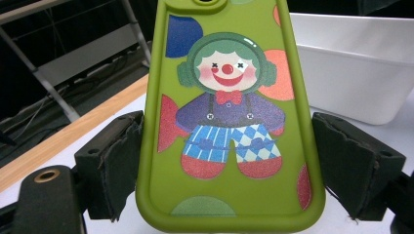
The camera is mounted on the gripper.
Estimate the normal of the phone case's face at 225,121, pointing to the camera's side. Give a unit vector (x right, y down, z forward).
[0.01, -0.37, -0.93]
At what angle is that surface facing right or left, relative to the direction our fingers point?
Right by 1 degree
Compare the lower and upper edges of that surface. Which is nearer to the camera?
The lower edge
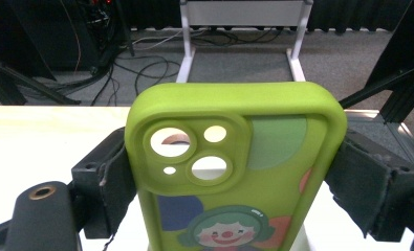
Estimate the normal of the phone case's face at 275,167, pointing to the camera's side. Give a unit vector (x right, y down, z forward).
[0.06, 0.52, -0.85]
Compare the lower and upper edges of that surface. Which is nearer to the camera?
The upper edge
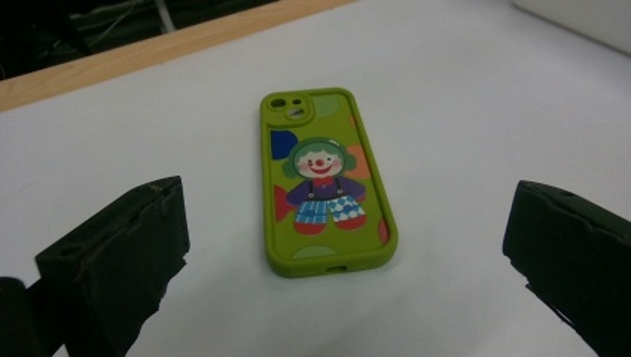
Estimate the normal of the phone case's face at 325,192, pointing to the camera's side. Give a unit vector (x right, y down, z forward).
[-0.02, -0.61, -0.79]
